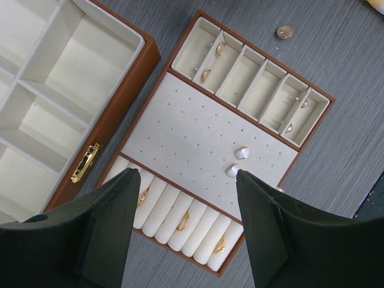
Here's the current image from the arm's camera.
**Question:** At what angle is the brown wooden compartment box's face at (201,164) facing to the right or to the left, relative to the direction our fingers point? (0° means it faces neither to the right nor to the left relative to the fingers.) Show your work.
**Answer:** Normal (right, down, forward): (0.02, 0.11, -0.99)
Fingers: (-0.01, -0.77, 0.64)
Result: Right by 1°

